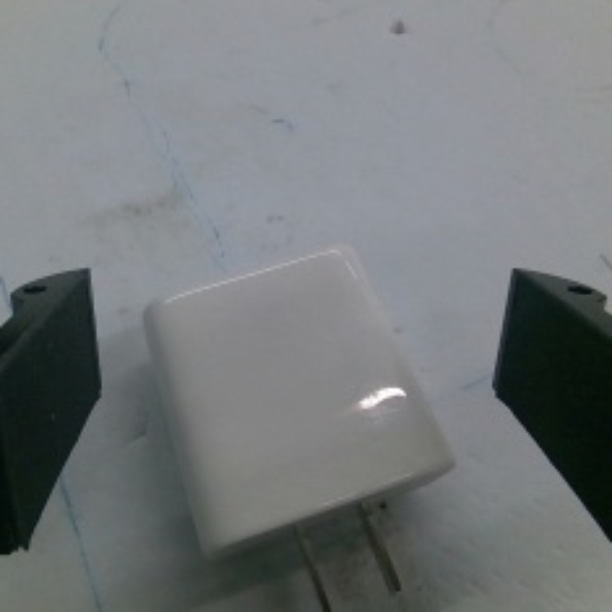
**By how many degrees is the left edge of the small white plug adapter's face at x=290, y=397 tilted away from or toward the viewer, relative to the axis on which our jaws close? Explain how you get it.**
Normal (right, down, forward): x=0.07, y=-0.45, z=-0.89
Line between the fingertips: x=0.99, y=0.00, z=0.10
Result: away by 1°

